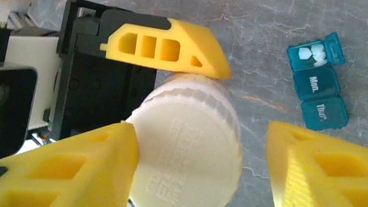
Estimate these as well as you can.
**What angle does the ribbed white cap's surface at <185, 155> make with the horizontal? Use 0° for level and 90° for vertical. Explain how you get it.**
Normal (right, down, forward): x=-0.11, y=0.20, z=-0.97
Up: x=-0.59, y=0.14, z=-0.79
Result: 30 deg

